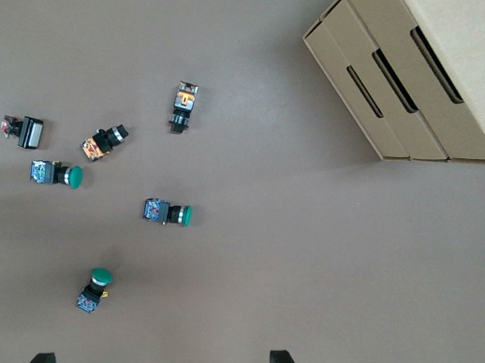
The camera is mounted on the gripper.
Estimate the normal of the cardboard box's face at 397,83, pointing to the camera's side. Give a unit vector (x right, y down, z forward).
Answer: (-0.80, 0.60, -0.04)
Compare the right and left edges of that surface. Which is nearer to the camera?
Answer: right
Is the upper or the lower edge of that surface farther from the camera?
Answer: lower
